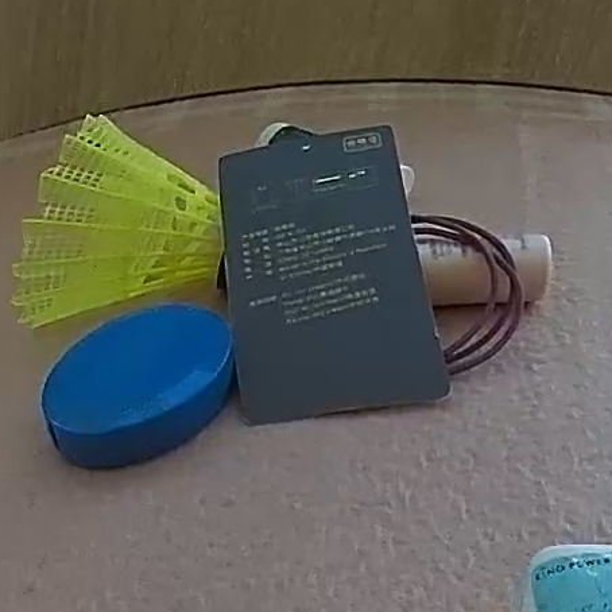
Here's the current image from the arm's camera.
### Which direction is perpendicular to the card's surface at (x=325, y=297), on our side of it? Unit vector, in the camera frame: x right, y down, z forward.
[-0.12, -0.55, -0.83]

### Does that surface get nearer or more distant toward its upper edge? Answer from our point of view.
More distant

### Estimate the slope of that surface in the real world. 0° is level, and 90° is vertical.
23 degrees

